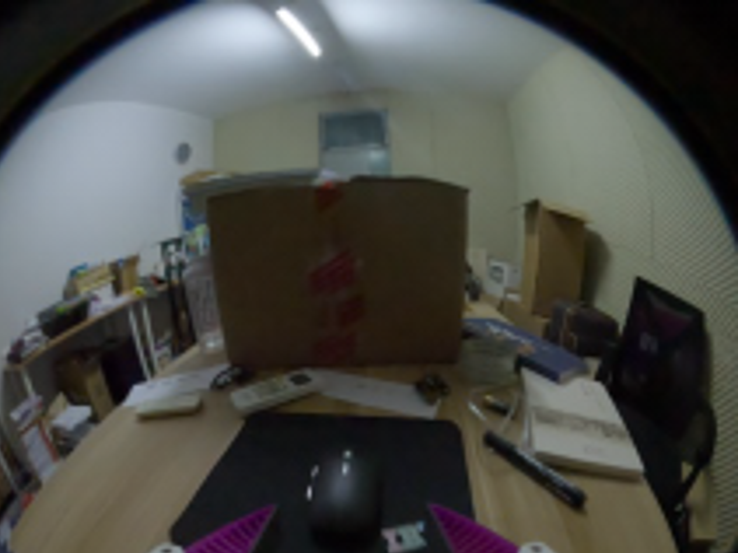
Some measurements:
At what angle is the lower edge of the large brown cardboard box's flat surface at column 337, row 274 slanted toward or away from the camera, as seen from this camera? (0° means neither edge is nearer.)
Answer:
8 deg away
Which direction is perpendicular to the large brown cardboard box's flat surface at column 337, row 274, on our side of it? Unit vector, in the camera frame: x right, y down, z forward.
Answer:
(0.08, 0.14, -0.99)
